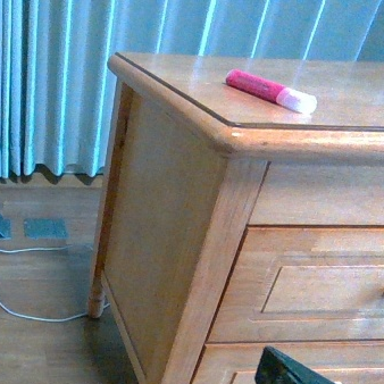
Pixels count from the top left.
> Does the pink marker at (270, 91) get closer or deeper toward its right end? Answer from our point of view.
closer
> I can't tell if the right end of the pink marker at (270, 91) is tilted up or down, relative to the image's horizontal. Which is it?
down
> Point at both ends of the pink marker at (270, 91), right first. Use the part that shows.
(315, 108) and (227, 75)
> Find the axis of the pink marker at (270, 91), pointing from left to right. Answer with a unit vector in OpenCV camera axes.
x=0.44, y=0.41, z=-0.80
